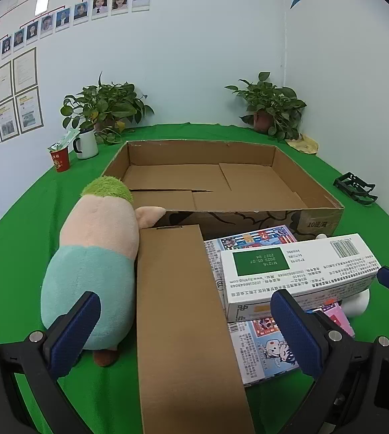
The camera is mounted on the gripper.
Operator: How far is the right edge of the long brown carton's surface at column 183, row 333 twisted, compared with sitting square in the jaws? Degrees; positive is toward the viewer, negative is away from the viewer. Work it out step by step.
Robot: Normal (right, down, forward): x=0.02, y=-0.81, z=-0.58
Line between the fingertips: x=1.00, y=0.01, z=0.07
Result: 2
